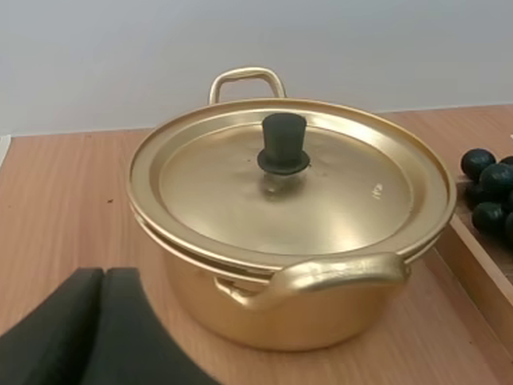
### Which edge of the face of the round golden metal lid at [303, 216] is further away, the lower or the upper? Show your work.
Normal (right, down, forward): [0.03, -0.83, -0.56]
Result: The upper edge.

